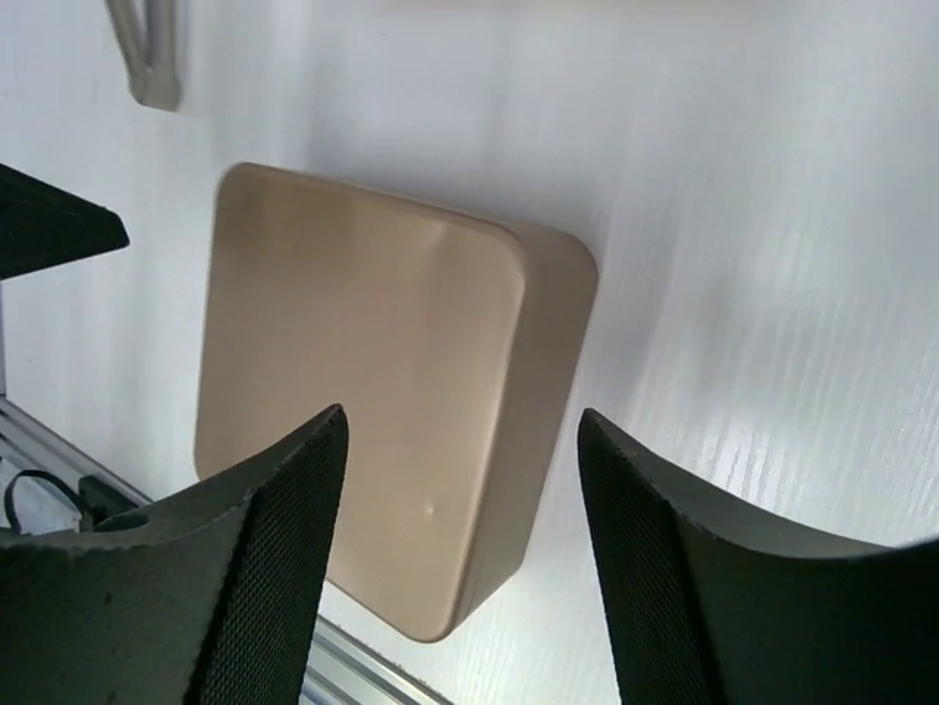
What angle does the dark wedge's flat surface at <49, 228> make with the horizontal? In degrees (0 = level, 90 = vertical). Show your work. Normal (right, down, forward): (0.61, 0.18, -0.77)
Up: (-0.54, 0.13, -0.83)
Result: 70 deg
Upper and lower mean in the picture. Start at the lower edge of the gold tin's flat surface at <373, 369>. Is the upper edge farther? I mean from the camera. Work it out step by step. Normal (right, down, forward): (-0.52, 0.14, -0.84)
Result: nope
